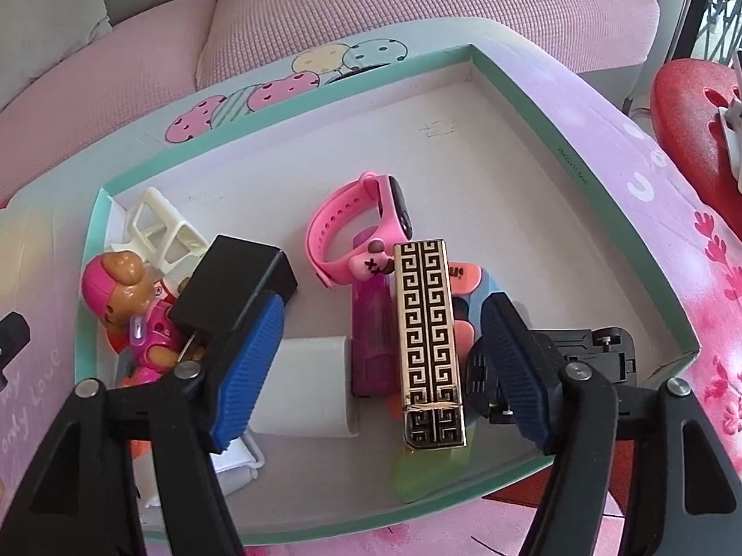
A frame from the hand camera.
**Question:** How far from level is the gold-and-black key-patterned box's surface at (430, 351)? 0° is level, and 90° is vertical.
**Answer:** 4°

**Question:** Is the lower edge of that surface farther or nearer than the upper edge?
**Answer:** nearer

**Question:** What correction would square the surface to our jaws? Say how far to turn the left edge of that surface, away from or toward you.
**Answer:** turn it 7° toward me

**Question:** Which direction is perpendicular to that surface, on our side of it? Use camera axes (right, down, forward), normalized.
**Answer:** [-0.14, -0.38, -0.92]

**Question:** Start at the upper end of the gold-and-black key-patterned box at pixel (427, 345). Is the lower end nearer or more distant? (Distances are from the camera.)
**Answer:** nearer

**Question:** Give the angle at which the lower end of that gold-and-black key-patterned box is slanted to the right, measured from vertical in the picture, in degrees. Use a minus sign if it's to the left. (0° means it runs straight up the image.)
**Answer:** 5

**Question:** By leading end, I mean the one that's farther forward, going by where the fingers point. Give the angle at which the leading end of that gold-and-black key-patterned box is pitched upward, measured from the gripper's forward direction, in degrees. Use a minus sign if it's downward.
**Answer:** 40

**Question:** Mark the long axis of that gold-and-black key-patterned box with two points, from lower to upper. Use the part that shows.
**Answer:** (436, 449) and (417, 240)

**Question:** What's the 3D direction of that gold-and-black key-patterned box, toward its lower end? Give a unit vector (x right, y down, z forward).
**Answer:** [0.03, 0.92, -0.38]

